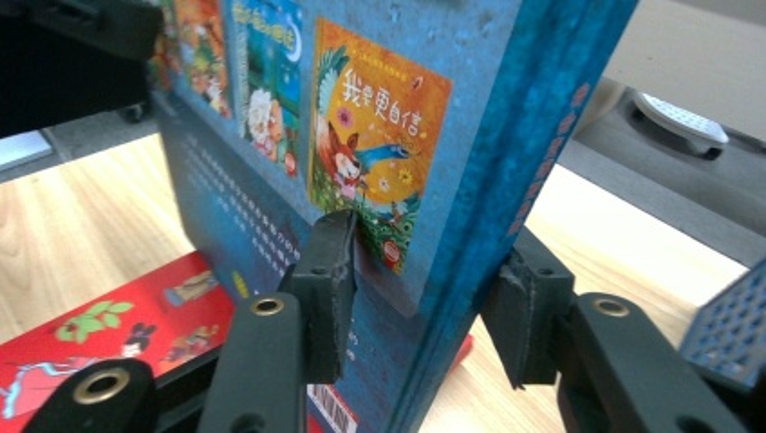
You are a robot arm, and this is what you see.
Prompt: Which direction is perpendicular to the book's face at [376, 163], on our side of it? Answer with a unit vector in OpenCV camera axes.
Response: (-0.76, 0.27, -0.59)

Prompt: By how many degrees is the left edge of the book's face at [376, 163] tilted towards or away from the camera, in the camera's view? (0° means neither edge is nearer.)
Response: Away from the camera by 51°

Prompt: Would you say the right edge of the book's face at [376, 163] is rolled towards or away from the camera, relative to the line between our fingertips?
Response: Towards the camera

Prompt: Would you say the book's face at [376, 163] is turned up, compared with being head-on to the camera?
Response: No

